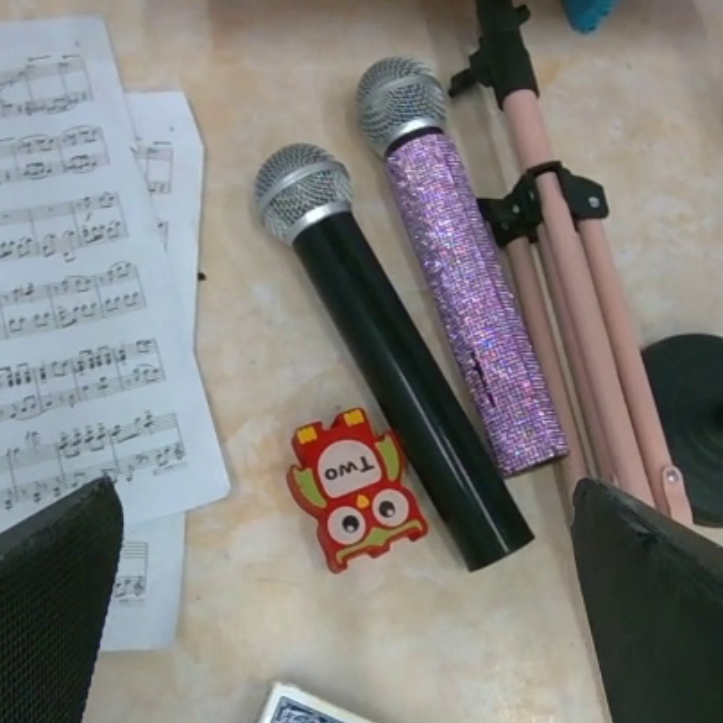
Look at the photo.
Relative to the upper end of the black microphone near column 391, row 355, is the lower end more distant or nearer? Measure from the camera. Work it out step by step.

Ends: lower column 502, row 558; upper column 278, row 149
Axis, upper to lower (right, down, forward): [0.47, 0.86, -0.19]
Result: nearer

